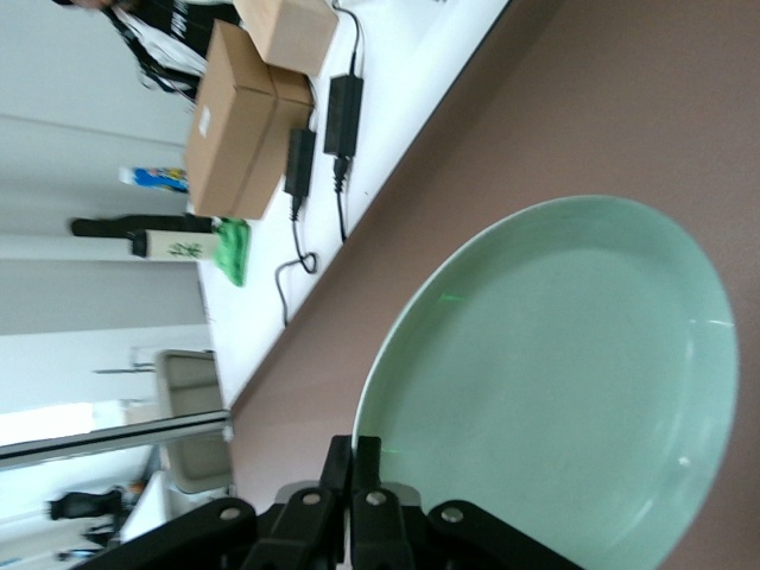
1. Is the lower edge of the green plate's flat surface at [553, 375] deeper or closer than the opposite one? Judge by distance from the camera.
Deeper
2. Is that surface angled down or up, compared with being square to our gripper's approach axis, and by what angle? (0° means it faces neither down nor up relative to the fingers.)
7 degrees down
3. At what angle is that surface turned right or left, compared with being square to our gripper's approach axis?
10 degrees right
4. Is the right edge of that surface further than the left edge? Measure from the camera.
Yes
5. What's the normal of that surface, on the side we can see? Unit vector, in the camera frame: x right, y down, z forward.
[0.17, 0.19, -0.97]
